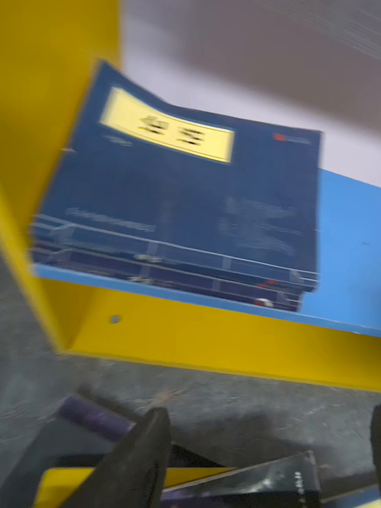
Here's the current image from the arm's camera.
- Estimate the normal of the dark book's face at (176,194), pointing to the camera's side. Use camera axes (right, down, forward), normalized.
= (0.07, -0.40, -0.91)
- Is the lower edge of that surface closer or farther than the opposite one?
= Closer
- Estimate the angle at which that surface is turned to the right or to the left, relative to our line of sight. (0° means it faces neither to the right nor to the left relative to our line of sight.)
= Right by 3 degrees
